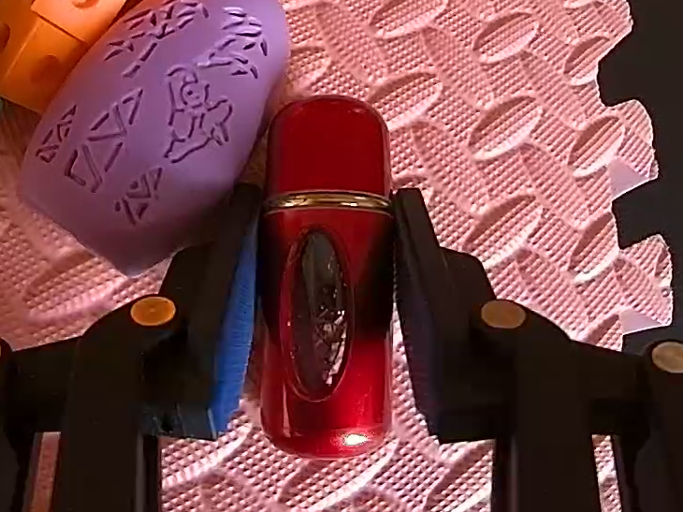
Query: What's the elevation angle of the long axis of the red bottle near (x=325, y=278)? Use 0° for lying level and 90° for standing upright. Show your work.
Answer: Ends: upper (x=334, y=96); lower (x=315, y=458)
Axis, lower to upper (right, down, forward): (0.04, -0.99, 0.10)
Up: (0.22, -0.19, -0.95)
Result: 6 deg.
